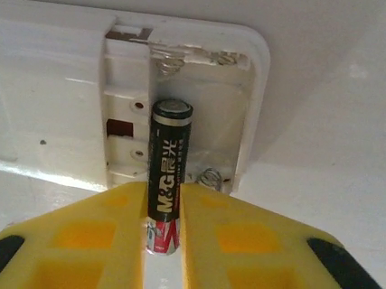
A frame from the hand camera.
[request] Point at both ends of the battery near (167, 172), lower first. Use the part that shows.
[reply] (160, 254) and (173, 99)
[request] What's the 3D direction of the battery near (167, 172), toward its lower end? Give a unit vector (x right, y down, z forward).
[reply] [-0.10, 0.83, 0.55]
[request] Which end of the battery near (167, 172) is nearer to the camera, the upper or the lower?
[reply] Upper
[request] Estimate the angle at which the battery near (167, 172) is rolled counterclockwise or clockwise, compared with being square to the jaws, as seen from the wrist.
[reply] Clockwise by 3°
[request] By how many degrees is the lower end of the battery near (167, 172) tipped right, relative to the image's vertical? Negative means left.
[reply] -5
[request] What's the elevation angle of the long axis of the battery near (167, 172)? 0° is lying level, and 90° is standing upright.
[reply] 8°
